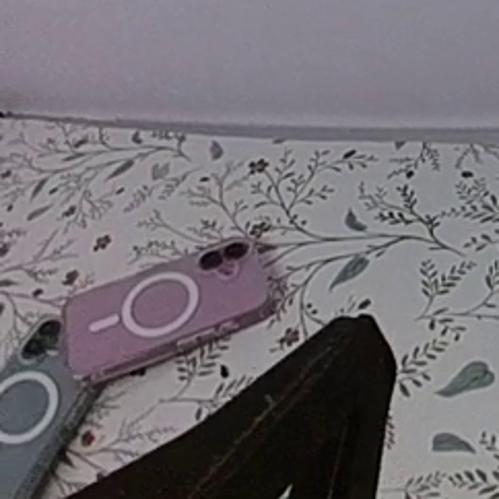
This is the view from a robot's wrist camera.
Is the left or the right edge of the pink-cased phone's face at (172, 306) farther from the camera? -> Left.
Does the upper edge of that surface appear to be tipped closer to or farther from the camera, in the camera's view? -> Farther.
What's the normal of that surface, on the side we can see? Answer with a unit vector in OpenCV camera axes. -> (-0.29, -0.70, -0.65)
